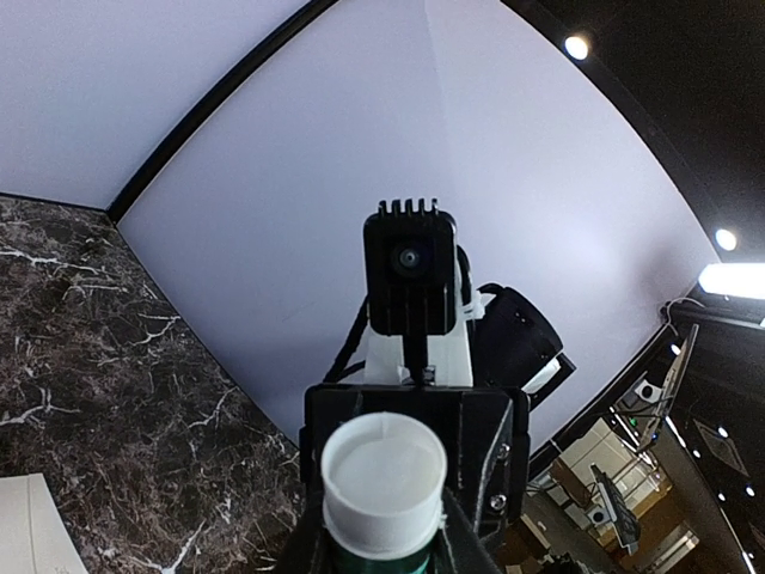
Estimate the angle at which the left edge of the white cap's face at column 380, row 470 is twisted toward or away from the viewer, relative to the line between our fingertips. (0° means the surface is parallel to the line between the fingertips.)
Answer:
2 degrees toward.
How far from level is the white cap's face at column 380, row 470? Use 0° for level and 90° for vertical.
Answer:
58 degrees.
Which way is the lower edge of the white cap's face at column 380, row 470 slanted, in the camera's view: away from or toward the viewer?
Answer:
Toward.
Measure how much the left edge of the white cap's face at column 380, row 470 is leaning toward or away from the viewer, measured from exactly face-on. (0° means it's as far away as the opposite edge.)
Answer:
1 degree toward.
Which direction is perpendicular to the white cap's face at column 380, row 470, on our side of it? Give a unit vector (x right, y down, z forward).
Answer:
(0.02, -0.68, -0.73)
